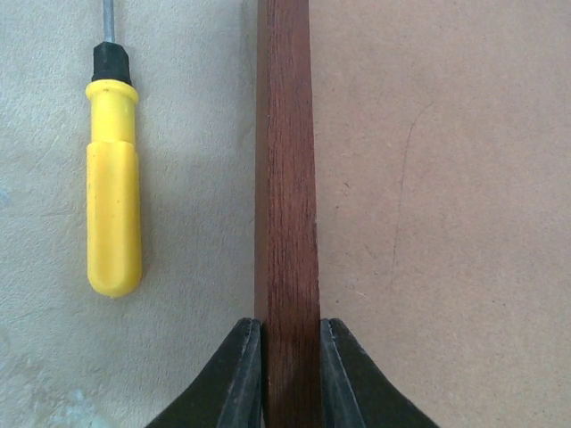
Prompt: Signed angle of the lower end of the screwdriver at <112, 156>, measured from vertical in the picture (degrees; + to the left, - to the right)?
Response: -1

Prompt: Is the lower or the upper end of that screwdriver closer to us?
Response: the lower end

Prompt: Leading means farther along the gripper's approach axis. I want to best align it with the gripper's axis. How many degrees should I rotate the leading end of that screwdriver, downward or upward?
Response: turn it 51 degrees downward

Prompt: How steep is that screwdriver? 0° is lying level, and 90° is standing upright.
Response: 1 degree

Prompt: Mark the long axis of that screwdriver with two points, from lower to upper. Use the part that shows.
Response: <114, 296> and <111, 0>

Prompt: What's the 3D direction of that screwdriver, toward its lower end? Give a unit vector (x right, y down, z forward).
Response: x=0.13, y=0.96, z=-0.24

